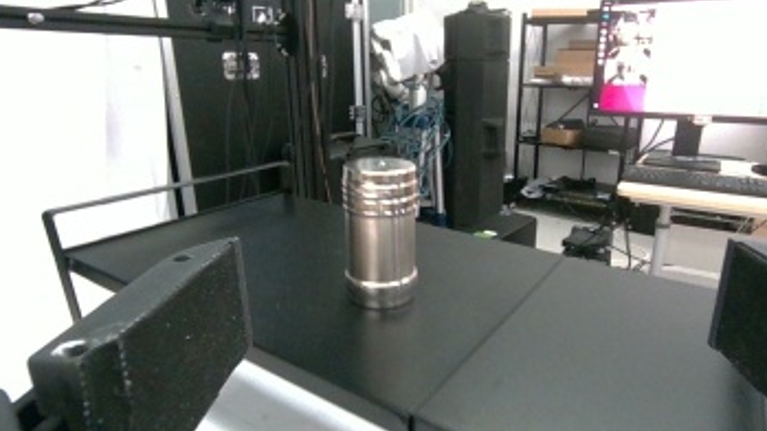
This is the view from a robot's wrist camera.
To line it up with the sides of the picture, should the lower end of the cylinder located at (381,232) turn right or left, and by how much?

Turn it left by 1 degree

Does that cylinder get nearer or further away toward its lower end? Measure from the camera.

Further away

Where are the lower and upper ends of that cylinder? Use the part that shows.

(382,308) and (380,157)

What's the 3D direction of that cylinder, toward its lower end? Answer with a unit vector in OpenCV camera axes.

x=0.01, y=0.95, z=0.30

